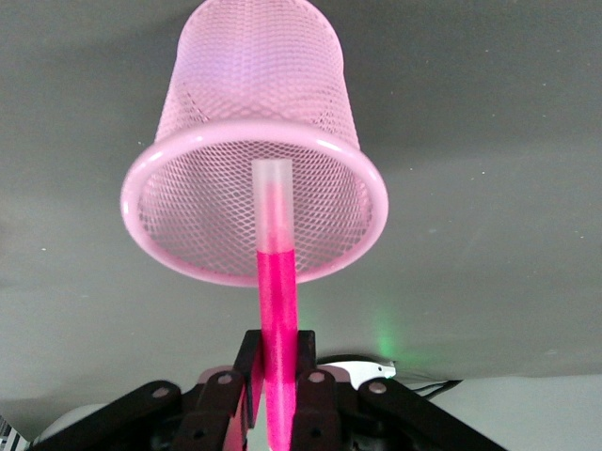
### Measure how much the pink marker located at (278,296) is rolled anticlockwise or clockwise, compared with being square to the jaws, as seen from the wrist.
0°.

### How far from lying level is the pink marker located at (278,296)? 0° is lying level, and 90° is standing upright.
39°.

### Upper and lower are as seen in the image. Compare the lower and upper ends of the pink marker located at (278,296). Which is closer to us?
Upper.

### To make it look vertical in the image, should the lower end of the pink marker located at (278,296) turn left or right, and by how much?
Turn it 2° left.

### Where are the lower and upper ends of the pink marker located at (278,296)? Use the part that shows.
(283,450) and (273,159)

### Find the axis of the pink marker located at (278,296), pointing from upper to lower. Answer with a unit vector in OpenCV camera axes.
(0.02, 0.97, 0.25)

